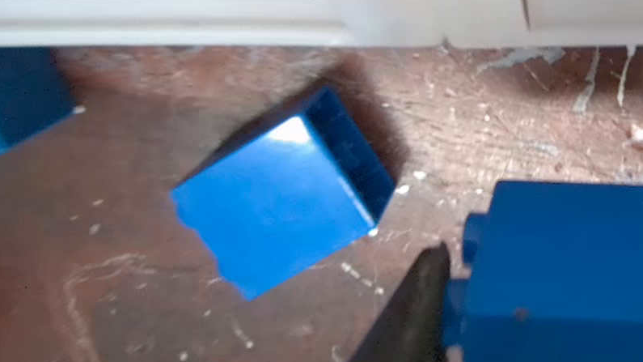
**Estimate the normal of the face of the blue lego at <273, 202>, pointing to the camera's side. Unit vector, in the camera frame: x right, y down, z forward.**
(-0.38, 0.49, -0.79)

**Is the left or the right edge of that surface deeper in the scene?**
Left.

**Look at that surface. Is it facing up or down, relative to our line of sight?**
Down.

